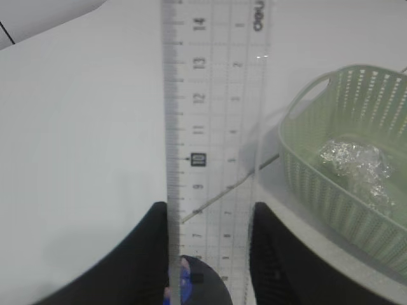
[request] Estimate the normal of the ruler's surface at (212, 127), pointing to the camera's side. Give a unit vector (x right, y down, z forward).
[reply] [0.05, 0.39, -0.92]
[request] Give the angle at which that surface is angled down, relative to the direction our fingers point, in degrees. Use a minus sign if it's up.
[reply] 0
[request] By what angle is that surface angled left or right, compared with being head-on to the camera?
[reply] 5 deg right
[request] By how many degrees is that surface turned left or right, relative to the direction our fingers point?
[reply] 3 deg right
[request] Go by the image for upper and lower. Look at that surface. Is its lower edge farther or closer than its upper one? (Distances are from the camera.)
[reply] farther
